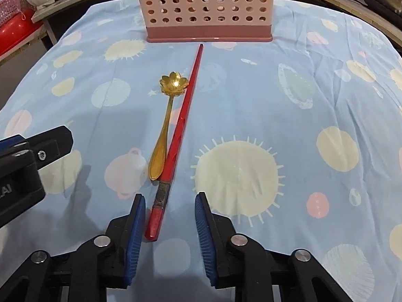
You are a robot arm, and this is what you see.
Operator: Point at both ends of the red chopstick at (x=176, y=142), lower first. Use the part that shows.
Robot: (x=149, y=240) and (x=202, y=43)
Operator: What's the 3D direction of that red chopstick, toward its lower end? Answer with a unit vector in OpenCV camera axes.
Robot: x=-0.14, y=0.80, z=-0.59
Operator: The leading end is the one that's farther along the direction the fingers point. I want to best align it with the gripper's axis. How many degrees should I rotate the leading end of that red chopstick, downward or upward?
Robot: turn it downward by 39°
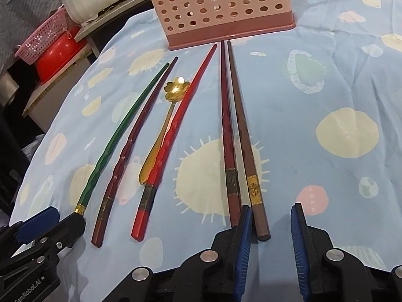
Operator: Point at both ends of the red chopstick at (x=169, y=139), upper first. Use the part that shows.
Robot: (x=216, y=44) and (x=136, y=240)
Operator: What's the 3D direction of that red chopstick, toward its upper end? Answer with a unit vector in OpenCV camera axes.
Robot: x=0.24, y=-0.80, z=0.55
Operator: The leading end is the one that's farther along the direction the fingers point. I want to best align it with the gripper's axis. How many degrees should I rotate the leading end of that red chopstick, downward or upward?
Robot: turn it downward by 40°
